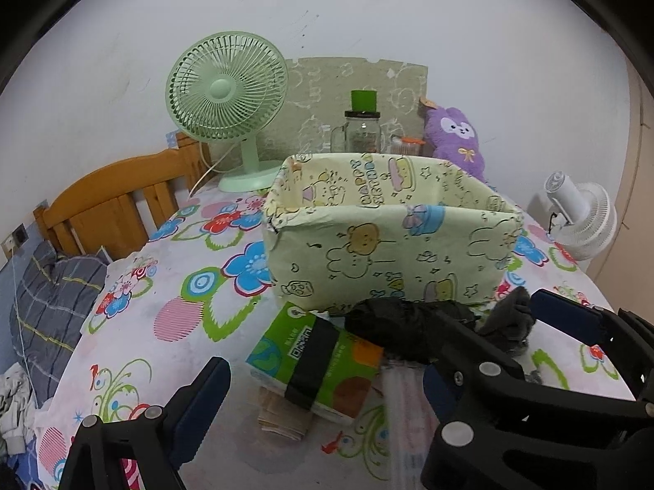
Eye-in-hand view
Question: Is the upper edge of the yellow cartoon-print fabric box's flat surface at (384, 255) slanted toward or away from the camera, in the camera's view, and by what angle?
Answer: 38° toward the camera.

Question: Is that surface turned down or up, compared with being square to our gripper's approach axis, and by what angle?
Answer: 29° down.

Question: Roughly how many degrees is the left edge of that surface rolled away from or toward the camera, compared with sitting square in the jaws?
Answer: 4° toward the camera.

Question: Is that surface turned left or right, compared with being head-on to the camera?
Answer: Right.

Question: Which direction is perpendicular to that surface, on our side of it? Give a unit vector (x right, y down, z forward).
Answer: x=0.08, y=0.56, z=-0.83

